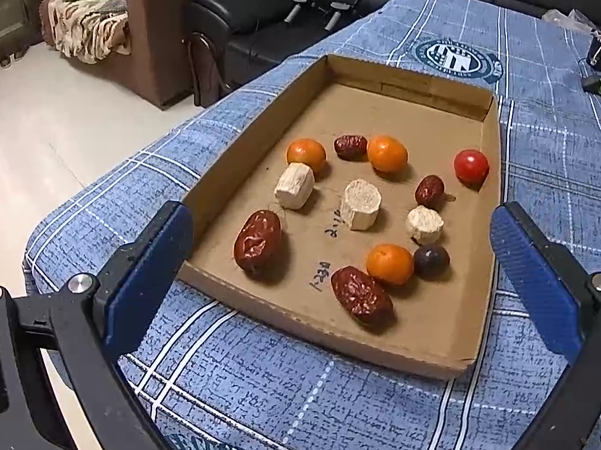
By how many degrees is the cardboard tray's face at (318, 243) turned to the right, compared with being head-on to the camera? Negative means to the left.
2
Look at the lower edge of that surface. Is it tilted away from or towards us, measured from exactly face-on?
towards us
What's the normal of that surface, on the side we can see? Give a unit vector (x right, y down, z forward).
[0.00, -0.60, -0.80]
